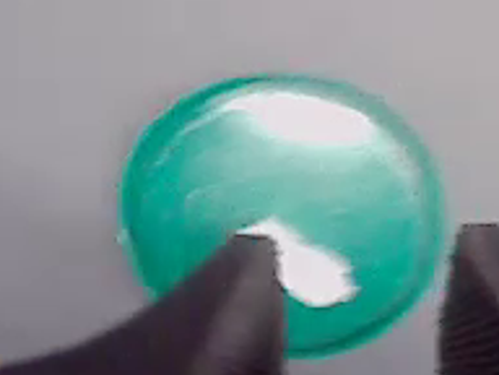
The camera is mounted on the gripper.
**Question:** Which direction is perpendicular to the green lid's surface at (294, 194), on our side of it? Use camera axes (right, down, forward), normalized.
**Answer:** x=-0.08, y=0.13, z=-0.99

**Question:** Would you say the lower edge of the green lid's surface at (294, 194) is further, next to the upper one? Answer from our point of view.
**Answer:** yes

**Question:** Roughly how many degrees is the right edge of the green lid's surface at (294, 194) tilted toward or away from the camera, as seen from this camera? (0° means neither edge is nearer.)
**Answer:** toward by 1 deg

